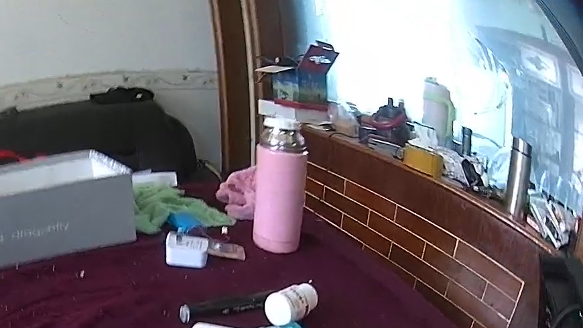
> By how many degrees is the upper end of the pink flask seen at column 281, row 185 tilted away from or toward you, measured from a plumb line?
2 deg away from me
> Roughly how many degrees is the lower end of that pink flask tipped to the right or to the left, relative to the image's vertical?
3 deg to the left
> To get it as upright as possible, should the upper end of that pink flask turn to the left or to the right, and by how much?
Turn it 1 deg to the right
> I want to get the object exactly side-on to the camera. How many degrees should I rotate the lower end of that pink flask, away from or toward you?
Turn it 13 deg toward me
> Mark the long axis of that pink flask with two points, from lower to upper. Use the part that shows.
column 275, row 252 and column 282, row 118
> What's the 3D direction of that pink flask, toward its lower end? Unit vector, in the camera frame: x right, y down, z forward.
(-0.11, 0.98, 0.16)
